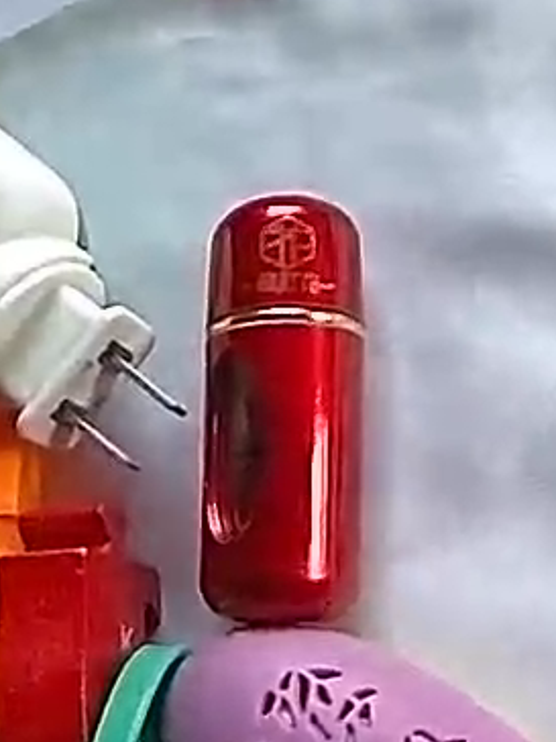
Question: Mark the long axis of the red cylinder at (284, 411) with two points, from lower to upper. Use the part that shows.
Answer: (284, 624) and (280, 196)

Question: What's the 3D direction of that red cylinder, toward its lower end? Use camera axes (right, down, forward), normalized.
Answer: [0.02, 0.96, -0.27]

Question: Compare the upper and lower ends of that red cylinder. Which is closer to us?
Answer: lower

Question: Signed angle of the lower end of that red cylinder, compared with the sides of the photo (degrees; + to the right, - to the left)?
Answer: 1

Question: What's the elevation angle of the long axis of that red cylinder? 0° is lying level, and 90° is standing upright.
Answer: 1°

